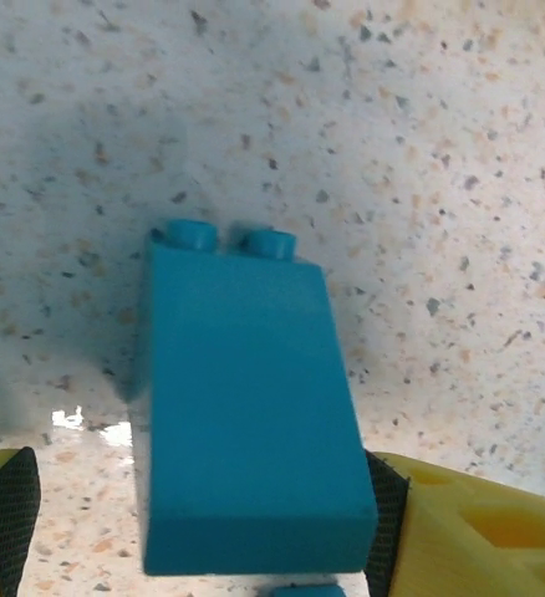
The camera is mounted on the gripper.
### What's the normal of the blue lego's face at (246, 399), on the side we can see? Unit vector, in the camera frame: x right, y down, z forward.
[0.34, -0.46, -0.82]

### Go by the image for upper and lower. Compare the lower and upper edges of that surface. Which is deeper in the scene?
The upper edge.

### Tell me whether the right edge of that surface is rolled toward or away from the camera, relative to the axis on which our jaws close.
Away from the camera.

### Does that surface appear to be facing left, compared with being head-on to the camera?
No.

